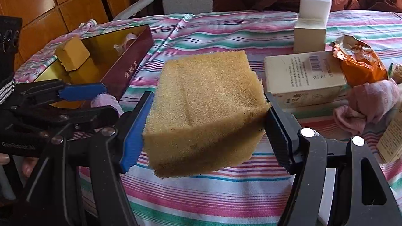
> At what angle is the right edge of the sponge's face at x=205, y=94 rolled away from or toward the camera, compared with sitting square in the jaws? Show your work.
Normal (right, down, forward): x=-0.13, y=-0.63, z=-0.77
Line between the fingertips: x=1.00, y=0.01, z=-0.03
Result: Toward the camera by 6 degrees.
